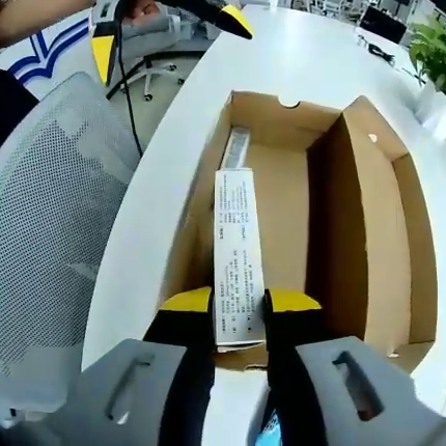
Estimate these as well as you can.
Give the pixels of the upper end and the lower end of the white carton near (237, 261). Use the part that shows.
(236, 169) and (239, 351)
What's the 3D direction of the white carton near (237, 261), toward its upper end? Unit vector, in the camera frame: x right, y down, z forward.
[0.02, -0.88, 0.47]
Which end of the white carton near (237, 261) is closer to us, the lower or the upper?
lower
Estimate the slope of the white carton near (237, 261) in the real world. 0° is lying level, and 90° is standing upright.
5°
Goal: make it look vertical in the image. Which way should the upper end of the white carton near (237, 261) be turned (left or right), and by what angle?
turn it 1° right
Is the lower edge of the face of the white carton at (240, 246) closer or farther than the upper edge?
closer
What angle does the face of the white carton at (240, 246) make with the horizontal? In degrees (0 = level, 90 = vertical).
4°
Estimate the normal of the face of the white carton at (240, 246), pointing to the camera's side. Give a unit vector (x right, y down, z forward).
[-0.05, -0.46, -0.89]
